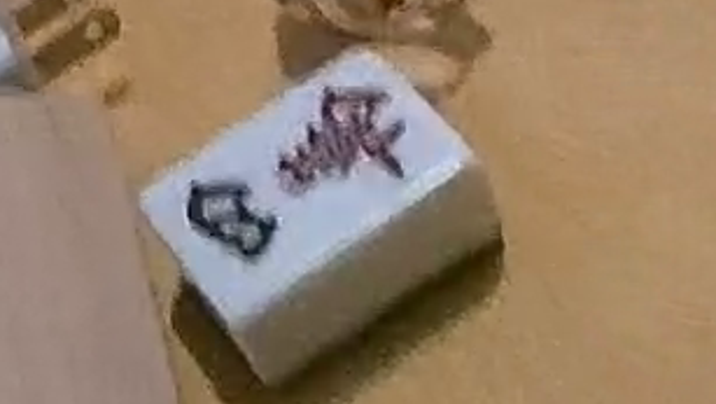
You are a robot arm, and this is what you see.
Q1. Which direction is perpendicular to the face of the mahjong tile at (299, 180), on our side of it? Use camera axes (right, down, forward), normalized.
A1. x=-0.24, y=-0.58, z=-0.78

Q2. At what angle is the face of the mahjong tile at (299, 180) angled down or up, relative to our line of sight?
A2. 38 degrees up.

